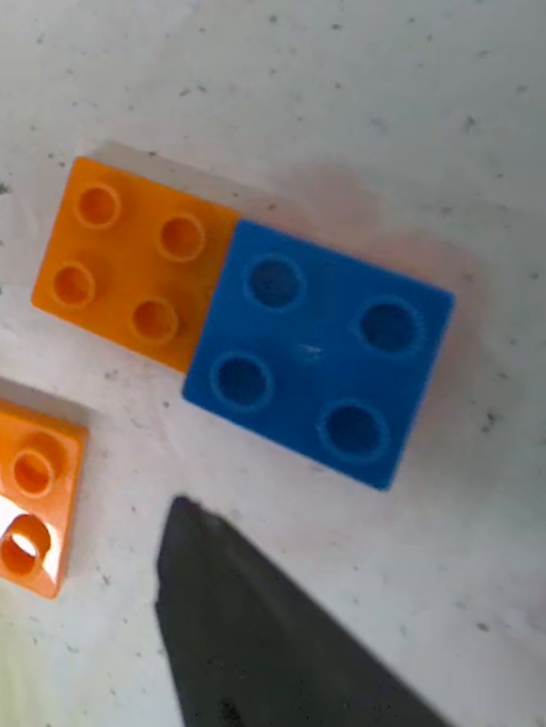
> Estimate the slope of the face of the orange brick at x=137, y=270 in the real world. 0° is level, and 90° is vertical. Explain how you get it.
Normal (right, down, forward): (0.01, 0.18, -0.98)
Up: (0.01, 0.17, -0.98)
Result: 0 deg
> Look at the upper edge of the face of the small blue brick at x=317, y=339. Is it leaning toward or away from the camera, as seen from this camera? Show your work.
Normal (right, down, forward): (-0.01, 0.18, -0.98)
Result: toward the camera
